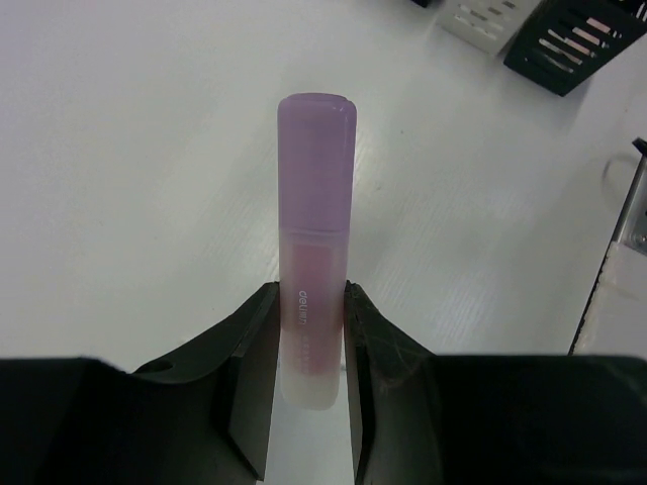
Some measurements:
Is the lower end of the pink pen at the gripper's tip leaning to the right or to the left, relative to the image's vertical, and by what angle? 0°
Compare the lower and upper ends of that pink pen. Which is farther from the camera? lower
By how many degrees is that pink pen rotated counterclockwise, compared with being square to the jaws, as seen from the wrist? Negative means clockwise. -1
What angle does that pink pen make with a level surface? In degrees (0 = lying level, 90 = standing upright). 32°
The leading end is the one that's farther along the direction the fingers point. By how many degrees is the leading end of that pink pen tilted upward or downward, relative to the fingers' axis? up by 62°
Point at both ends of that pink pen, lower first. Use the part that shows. x=313, y=408 and x=313, y=93
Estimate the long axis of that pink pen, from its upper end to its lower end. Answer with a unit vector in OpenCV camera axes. x=-0.01, y=0.93, z=0.37
